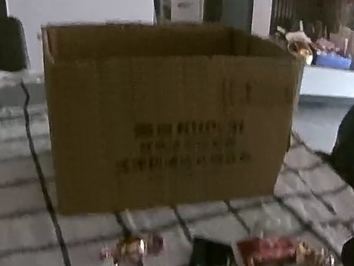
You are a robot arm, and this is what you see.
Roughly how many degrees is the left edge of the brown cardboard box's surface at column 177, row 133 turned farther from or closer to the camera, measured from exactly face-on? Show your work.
Normal (right, down, forward): x=0.30, y=0.49, z=-0.82
Result: Closer to the camera by 20 deg.
